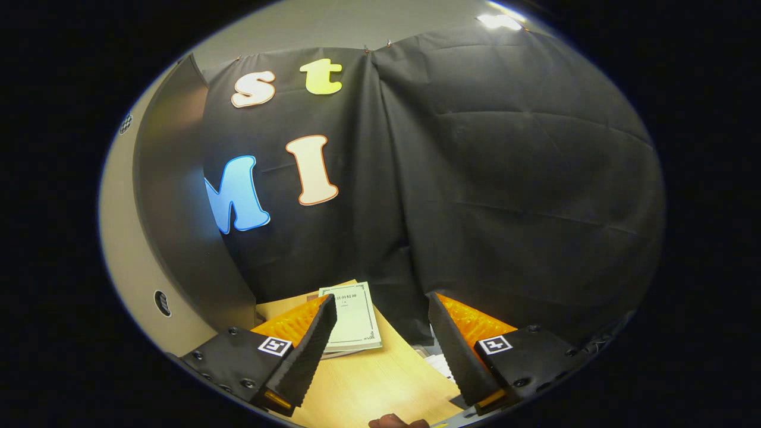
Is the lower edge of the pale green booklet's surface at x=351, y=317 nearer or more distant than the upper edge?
Nearer

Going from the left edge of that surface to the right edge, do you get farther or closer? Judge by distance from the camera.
Closer

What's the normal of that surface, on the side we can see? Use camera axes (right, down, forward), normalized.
(-0.22, -0.90, -0.37)

